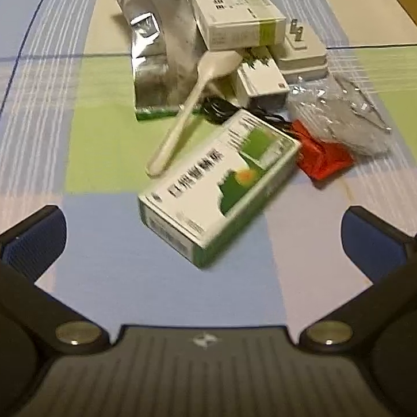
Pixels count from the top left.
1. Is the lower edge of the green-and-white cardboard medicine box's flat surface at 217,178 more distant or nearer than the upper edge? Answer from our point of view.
Nearer
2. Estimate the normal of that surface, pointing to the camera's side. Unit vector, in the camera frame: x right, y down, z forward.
x=0.07, y=-0.50, z=-0.86
